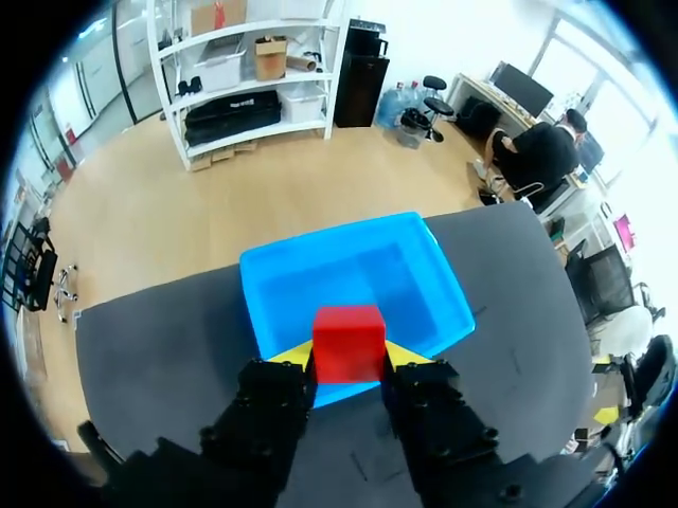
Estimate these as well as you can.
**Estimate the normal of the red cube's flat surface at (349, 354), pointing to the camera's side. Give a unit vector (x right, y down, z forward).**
x=-0.01, y=0.06, z=-1.00

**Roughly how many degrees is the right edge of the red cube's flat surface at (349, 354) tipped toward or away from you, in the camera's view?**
away from me by 2 degrees

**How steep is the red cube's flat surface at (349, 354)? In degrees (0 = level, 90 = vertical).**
32 degrees

